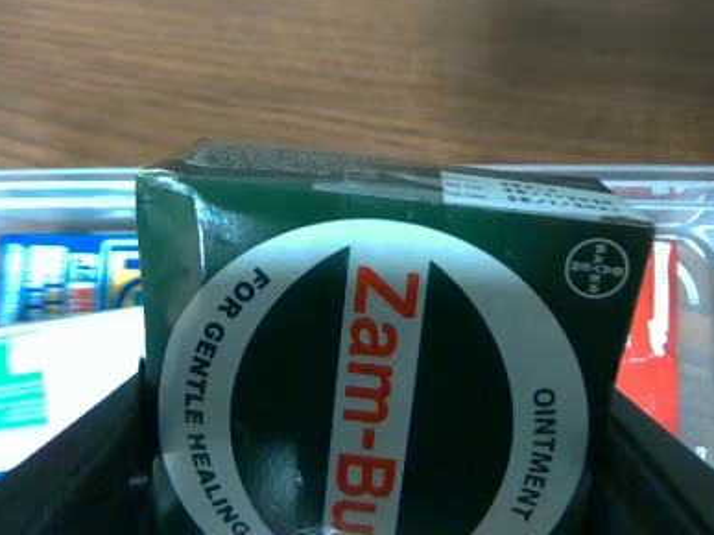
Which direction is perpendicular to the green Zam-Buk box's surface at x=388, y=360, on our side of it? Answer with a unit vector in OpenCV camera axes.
x=-0.05, y=0.28, z=-0.96
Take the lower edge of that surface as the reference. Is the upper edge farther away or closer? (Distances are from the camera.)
closer
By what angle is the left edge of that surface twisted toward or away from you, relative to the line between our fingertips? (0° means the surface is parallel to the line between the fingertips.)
1 degree away from me
